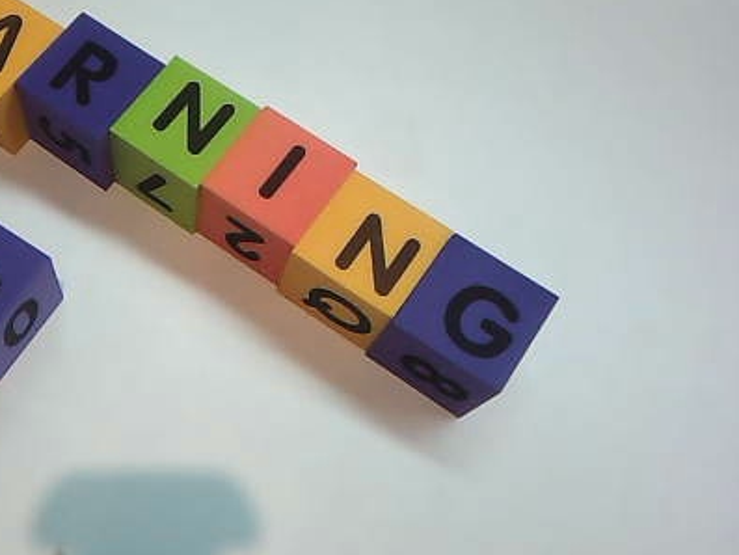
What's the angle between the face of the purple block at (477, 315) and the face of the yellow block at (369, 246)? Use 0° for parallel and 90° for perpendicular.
1 deg
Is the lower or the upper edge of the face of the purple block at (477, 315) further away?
The upper edge
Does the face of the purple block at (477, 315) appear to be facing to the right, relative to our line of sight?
Yes
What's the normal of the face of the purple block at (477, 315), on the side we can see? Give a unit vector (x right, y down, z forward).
x=0.21, y=-0.35, z=-0.91
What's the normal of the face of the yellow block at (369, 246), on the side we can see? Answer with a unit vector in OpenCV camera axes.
x=0.22, y=-0.35, z=-0.91
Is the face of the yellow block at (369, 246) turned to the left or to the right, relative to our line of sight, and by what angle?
To the right by 14 deg
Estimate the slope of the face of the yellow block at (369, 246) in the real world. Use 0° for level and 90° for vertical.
0 deg
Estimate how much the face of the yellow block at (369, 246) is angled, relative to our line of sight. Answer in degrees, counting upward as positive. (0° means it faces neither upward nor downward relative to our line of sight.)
23
